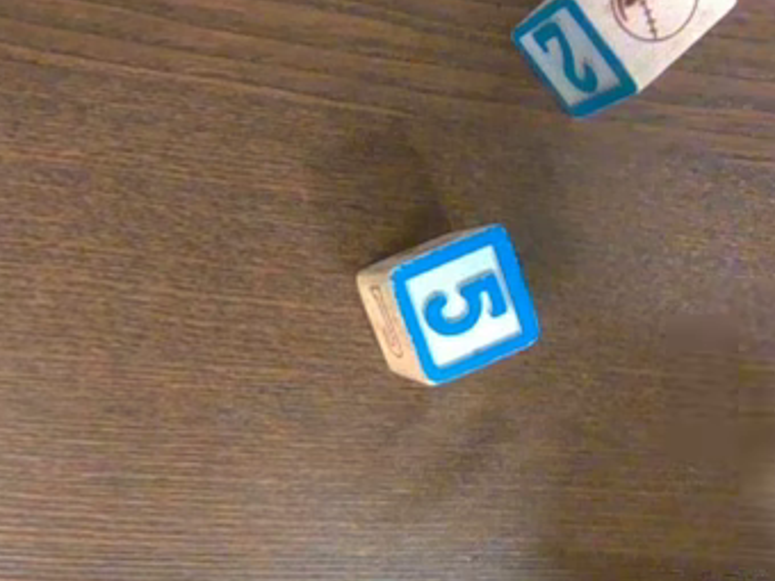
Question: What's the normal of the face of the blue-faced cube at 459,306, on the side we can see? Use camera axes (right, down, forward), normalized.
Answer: [0.29, 0.00, -0.96]

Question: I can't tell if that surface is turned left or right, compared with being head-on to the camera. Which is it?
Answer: Right.

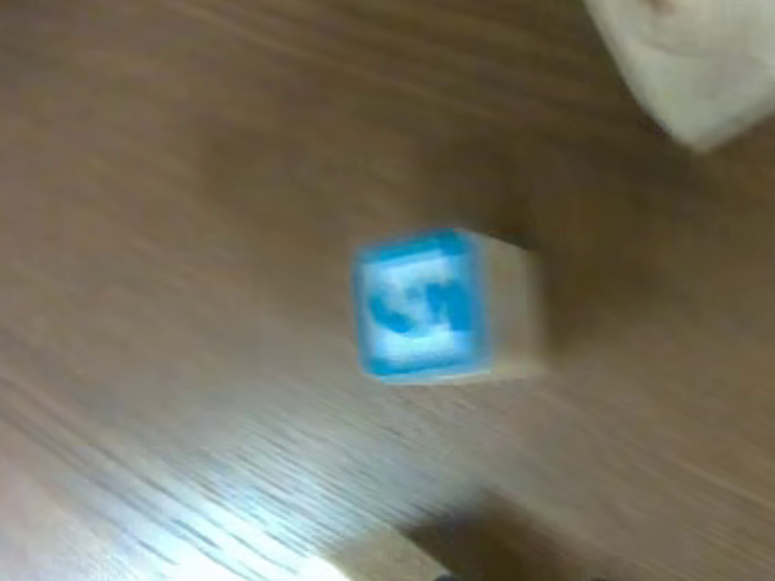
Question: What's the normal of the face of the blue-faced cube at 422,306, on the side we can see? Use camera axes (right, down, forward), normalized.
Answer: [-0.59, -0.08, -0.80]

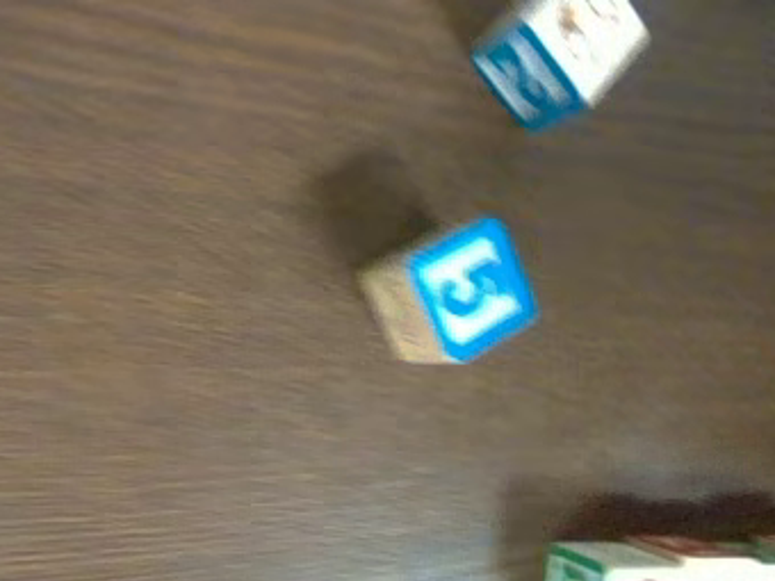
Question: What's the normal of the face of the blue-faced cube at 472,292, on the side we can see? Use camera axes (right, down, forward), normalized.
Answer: [0.42, -0.07, -0.90]

